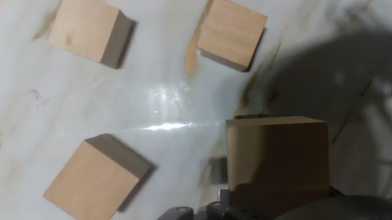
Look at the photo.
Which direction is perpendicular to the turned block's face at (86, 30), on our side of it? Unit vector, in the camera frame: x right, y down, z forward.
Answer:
[0.00, 0.04, -1.00]
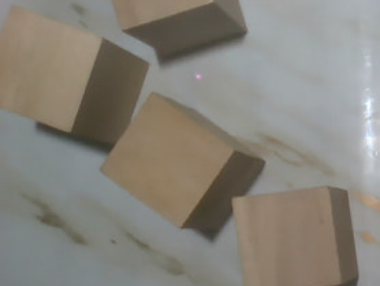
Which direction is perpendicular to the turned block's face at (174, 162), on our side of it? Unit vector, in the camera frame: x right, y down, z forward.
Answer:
[-0.39, -0.13, -0.91]
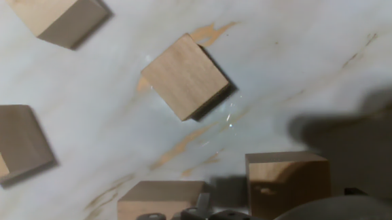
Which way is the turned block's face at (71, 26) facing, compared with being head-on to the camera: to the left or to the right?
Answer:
right
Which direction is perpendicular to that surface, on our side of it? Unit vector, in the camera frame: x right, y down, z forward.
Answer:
[0.65, 0.76, -0.07]
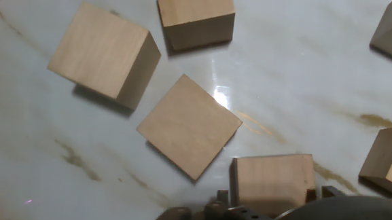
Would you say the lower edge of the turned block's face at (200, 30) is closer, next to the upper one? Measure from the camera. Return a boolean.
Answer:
false
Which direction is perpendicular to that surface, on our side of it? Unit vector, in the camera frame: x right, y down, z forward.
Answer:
[0.21, 0.96, -0.16]
